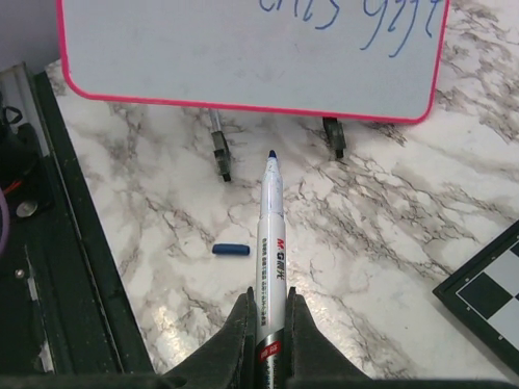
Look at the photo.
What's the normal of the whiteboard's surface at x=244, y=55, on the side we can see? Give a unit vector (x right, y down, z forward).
[0.22, 0.29, -0.93]

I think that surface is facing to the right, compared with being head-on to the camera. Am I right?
yes

